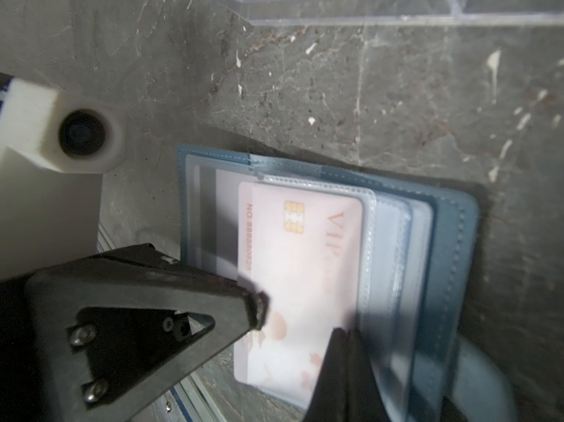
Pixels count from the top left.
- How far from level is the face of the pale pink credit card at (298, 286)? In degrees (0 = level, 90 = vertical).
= 13°.
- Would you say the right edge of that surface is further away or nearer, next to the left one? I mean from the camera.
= Nearer.
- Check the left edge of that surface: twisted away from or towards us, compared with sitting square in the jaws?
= Away from us.
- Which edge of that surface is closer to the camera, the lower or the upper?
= The upper edge.
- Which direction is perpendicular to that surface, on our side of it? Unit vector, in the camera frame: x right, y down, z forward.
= (-0.62, 0.18, -0.76)
